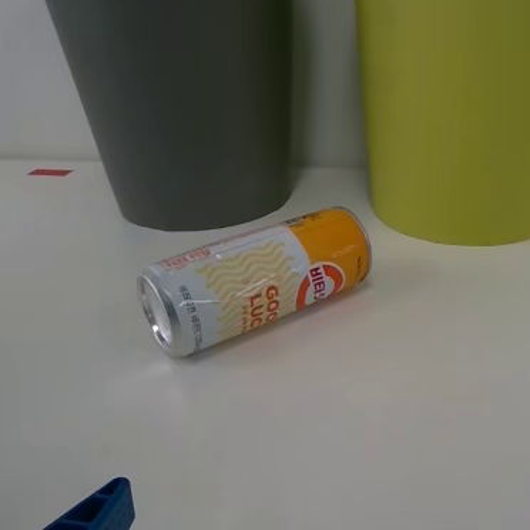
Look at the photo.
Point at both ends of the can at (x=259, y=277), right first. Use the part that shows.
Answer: (x=366, y=233) and (x=148, y=322)
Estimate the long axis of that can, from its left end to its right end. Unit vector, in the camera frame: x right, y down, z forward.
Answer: x=0.84, y=-0.34, z=0.42
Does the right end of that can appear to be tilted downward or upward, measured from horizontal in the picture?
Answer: Upward.
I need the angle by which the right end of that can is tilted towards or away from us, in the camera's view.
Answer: 25° away from us.
